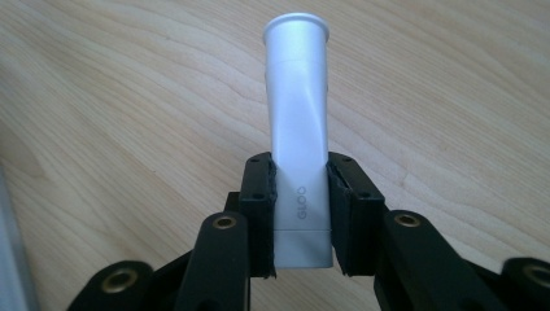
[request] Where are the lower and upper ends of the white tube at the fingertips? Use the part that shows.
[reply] (305, 267) and (293, 13)
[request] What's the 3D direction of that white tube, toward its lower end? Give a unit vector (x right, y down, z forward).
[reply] [0.04, 0.99, -0.14]
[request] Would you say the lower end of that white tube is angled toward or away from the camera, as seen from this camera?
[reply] toward
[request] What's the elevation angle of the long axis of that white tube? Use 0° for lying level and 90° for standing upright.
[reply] 12 degrees
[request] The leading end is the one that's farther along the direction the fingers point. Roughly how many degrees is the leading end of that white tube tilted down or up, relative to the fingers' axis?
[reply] up by 64 degrees
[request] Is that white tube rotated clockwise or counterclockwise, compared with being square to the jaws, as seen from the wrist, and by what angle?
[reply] counterclockwise by 3 degrees
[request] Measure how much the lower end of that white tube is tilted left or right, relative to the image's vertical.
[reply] right by 3 degrees
